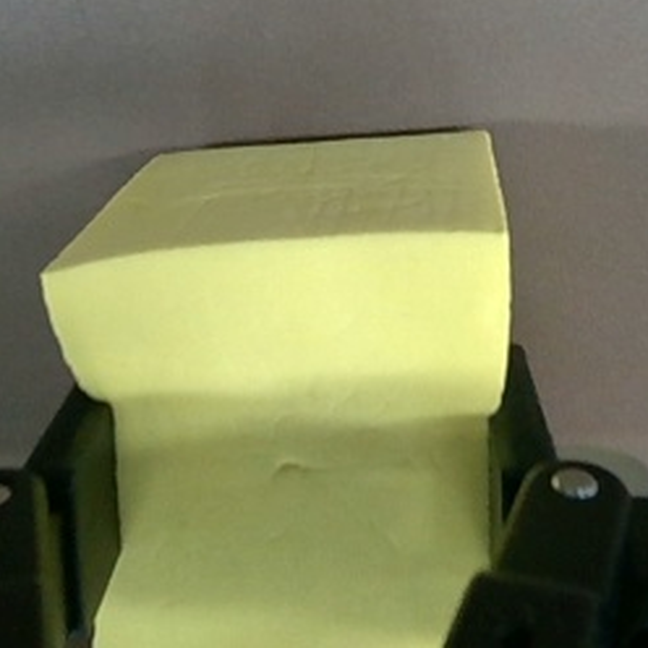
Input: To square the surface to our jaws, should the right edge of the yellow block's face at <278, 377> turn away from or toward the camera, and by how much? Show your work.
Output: Normal (right, down, forward): (-0.11, 0.43, -0.90)
Line between the fingertips: (1.00, -0.01, -0.04)
Result: turn it 4° away from the camera
